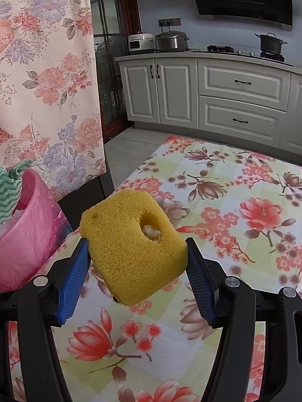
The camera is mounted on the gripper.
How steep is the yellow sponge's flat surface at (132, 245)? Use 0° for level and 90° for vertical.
12 degrees
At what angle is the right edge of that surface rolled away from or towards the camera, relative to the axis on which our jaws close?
Towards the camera by 5 degrees
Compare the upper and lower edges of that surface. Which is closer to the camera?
The lower edge
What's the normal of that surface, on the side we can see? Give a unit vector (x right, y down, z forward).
[-0.03, -0.58, -0.82]
